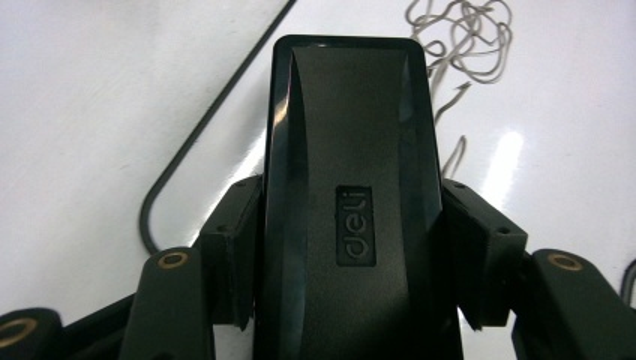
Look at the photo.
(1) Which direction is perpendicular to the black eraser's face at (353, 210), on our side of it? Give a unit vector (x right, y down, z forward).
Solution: (0.04, -0.30, -0.95)
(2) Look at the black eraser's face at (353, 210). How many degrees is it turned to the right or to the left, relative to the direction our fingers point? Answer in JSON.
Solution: {"direction": "right", "degrees": 3}
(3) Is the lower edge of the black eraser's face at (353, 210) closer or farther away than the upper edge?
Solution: closer
